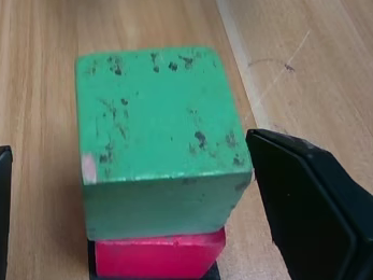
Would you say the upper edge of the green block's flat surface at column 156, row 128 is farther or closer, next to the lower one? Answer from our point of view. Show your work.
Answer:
Normal (right, down, forward): (0.16, -0.54, -0.83)
Result: Farther
